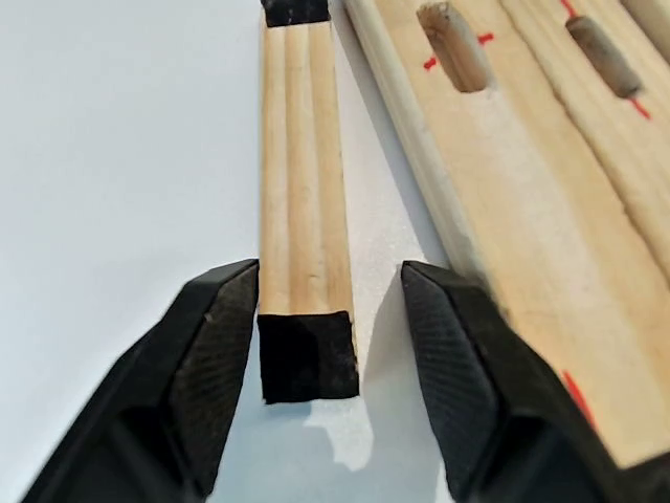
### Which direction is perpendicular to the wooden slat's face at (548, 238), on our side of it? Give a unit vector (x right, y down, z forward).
x=0.02, y=-0.33, z=-0.94

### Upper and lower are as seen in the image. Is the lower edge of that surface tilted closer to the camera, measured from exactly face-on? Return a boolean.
true

